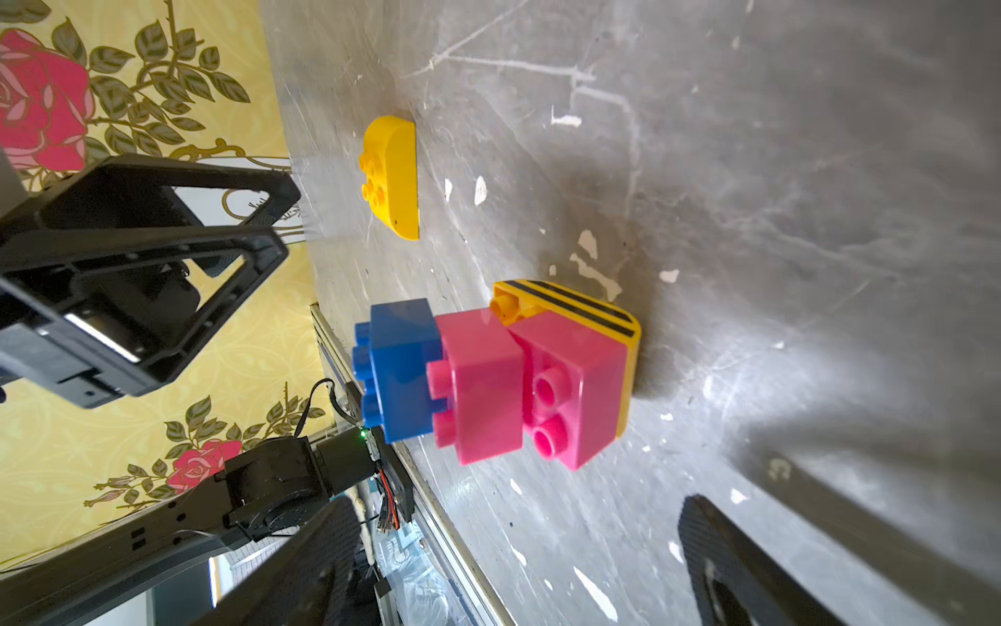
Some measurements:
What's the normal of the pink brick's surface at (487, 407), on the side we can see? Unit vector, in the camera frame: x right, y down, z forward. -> (0.31, 0.34, -0.89)
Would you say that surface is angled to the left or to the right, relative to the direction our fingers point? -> right
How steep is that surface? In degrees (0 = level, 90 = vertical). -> 70 degrees
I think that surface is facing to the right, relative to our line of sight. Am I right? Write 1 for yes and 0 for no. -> 1
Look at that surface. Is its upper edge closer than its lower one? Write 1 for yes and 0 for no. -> 1
